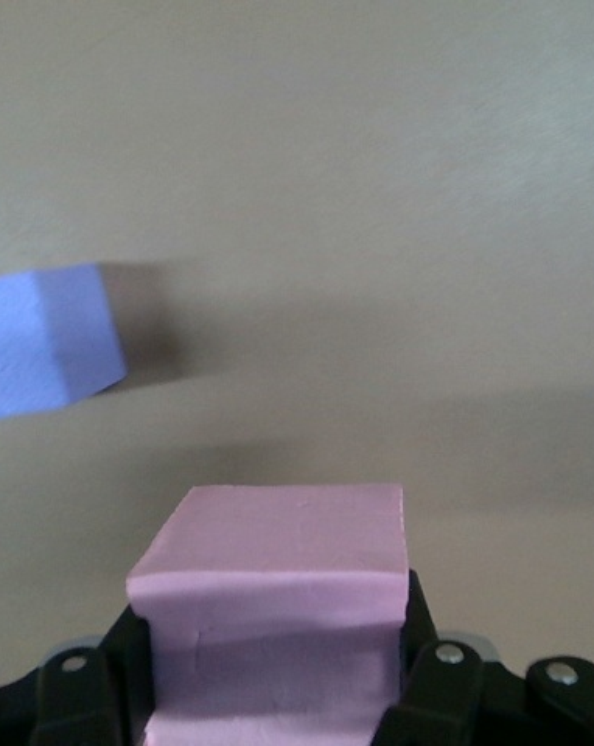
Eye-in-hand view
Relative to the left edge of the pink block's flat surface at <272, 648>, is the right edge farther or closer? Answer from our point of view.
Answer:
Closer
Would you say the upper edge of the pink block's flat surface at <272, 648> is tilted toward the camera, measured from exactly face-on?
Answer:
Yes
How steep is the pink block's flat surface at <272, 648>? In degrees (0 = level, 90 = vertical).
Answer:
8 deg
